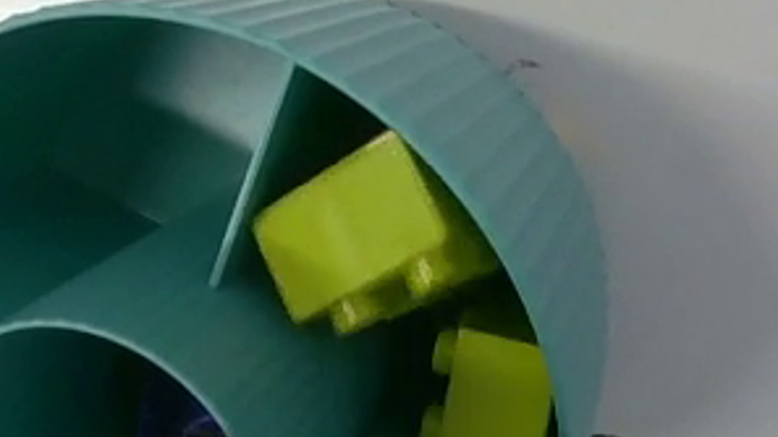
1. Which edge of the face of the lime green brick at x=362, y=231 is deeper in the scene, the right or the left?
Left.
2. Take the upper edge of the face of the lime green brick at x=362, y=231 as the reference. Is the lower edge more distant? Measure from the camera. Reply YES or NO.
YES
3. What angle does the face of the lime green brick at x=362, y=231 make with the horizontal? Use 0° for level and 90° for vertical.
2°.
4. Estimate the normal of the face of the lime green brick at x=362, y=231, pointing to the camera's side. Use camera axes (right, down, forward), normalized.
x=-0.27, y=0.26, z=-0.93
